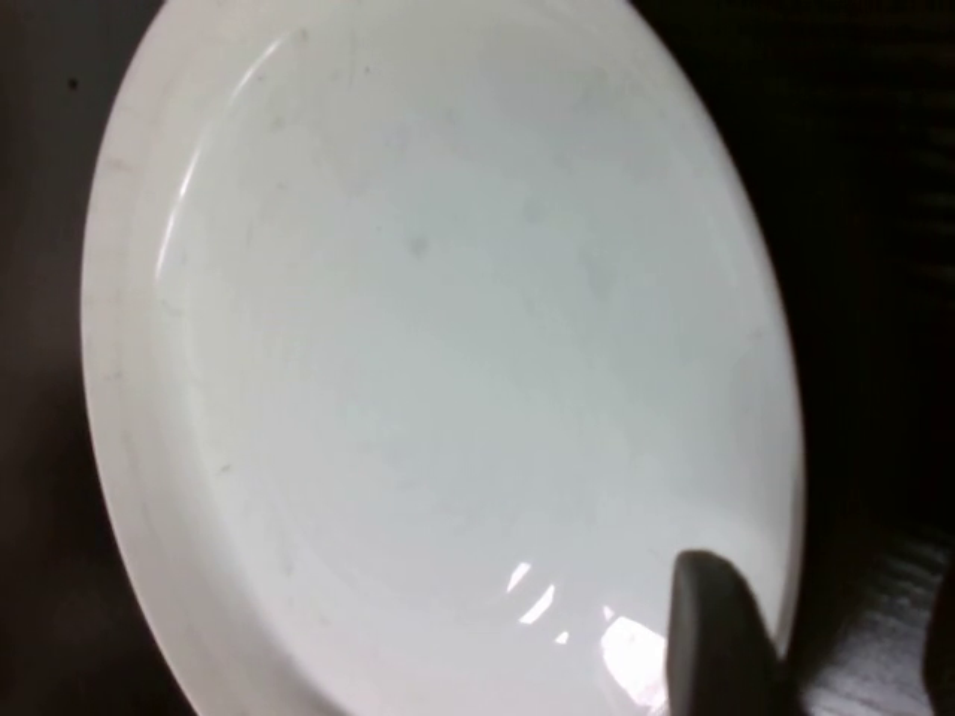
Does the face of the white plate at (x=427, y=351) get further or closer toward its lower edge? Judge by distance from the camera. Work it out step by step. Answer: Normal (right, down, forward): x=-0.65, y=0.15, z=-0.74
Result: Further
